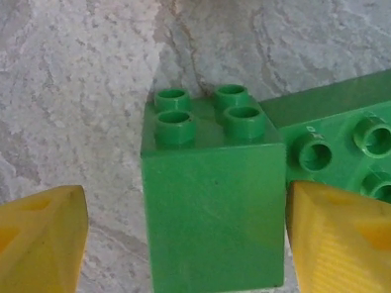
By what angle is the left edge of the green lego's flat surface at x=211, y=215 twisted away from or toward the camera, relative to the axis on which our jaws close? Toward the camera by 3 degrees.
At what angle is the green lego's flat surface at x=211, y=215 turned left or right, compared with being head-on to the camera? Right by 7 degrees.
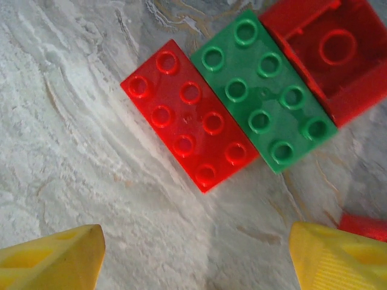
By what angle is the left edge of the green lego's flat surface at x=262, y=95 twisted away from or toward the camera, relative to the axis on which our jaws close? Away from the camera by 8 degrees.
